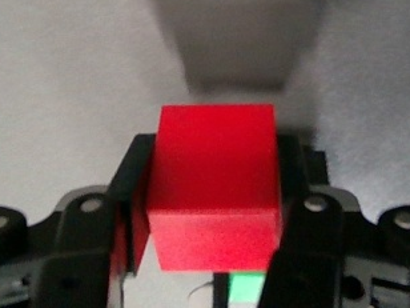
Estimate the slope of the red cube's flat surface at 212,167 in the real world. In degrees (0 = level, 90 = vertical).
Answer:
87 deg
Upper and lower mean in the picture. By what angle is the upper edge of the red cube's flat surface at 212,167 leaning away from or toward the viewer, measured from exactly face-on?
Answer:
30 deg away
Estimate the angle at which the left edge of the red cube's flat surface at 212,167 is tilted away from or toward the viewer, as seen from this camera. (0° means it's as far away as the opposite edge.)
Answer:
2 deg away
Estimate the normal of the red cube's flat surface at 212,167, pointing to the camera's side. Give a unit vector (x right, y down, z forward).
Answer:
x=-0.03, y=-0.51, z=-0.86
